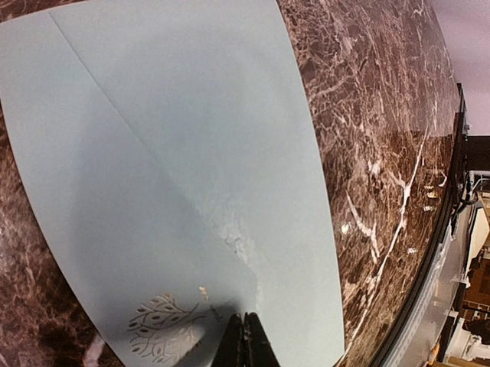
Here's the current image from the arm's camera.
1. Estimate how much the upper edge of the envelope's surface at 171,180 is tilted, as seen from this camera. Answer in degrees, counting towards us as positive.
2
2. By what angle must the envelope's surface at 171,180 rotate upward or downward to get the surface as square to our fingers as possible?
turn it down by 19 degrees
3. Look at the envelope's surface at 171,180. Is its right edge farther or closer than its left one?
farther
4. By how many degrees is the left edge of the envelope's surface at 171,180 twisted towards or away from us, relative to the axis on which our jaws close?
towards by 35 degrees
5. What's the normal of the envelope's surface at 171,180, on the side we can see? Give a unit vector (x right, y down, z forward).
x=0.58, y=0.05, z=-0.81
